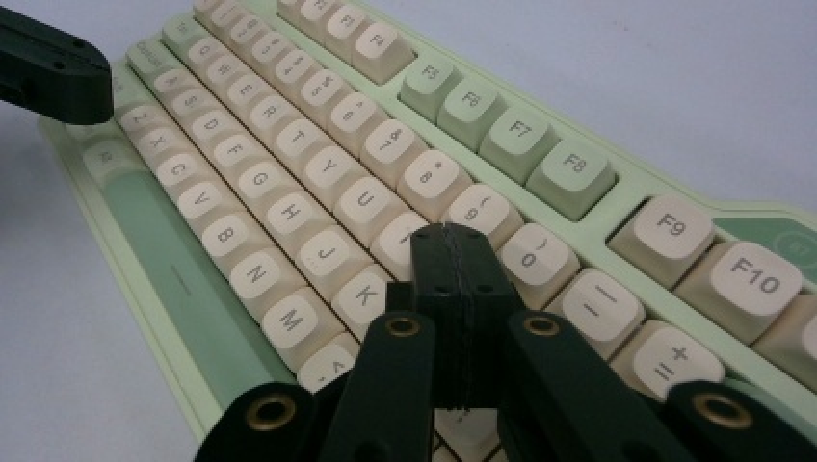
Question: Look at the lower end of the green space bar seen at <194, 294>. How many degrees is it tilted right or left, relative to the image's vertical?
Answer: 33 degrees right

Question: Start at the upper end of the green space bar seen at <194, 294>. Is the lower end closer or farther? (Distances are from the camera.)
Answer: closer

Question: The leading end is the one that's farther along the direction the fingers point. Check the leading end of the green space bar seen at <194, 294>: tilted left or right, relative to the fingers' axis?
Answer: left

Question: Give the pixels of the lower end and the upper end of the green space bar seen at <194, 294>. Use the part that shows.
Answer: <265, 401> and <120, 177>

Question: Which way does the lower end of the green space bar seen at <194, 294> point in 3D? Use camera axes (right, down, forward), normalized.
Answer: (0.66, 0.59, -0.45)

